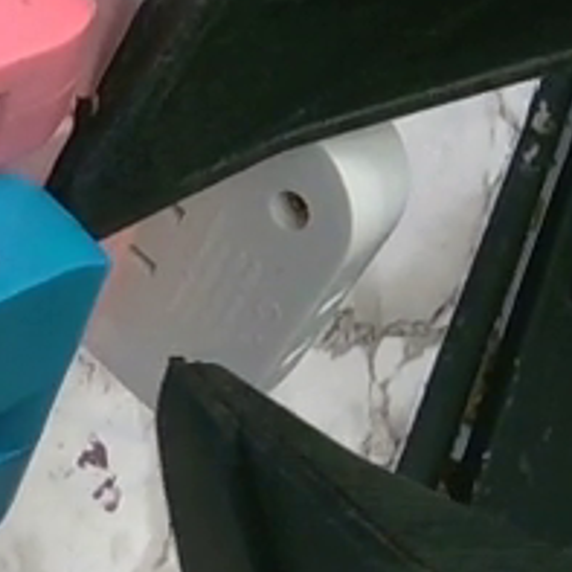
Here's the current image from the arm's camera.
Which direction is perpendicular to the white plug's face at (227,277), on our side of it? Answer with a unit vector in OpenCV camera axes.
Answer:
x=-0.49, y=0.46, z=-0.75
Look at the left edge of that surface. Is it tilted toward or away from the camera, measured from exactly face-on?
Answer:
away from the camera
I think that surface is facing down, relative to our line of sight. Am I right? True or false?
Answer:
true
